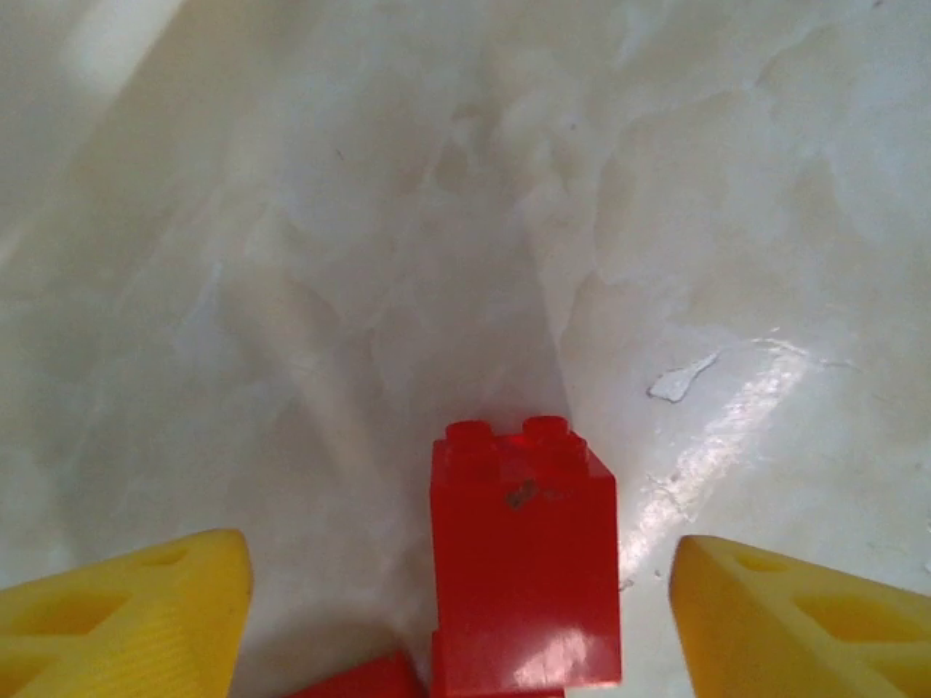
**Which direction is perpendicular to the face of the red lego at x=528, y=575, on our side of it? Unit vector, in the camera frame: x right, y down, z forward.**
x=0.07, y=0.05, z=-1.00

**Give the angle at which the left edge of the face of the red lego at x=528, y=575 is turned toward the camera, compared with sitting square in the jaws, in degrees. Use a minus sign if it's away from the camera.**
3

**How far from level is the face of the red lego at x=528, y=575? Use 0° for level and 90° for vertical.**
4 degrees

